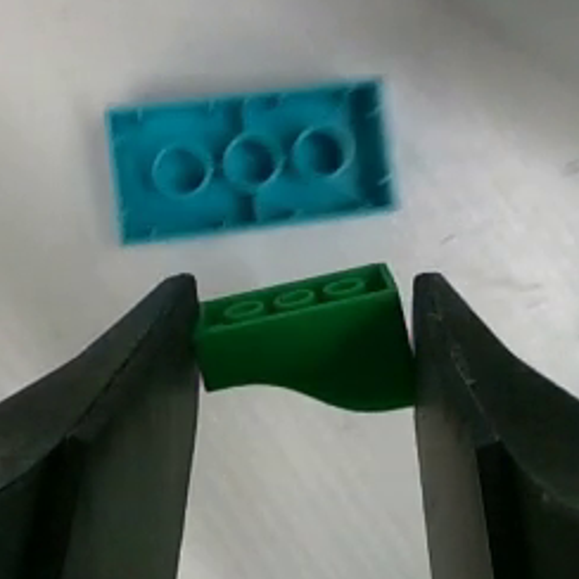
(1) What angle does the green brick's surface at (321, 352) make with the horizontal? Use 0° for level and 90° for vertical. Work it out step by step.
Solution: Normal (right, down, forward): (0.09, 0.40, -0.91)
Up: (0.07, 0.08, -0.99)
Result: 19 deg
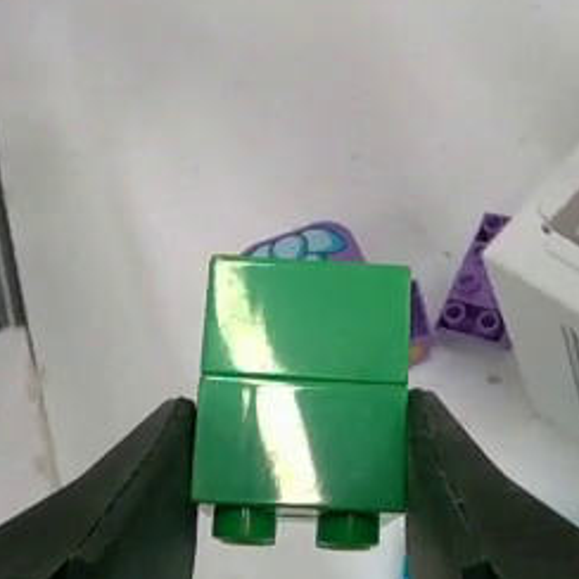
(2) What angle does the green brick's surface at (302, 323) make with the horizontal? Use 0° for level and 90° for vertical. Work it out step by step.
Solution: Normal (right, down, forward): (-0.03, -0.32, -0.95)
Up: (-0.34, -0.51, -0.79)
Result: 23 deg
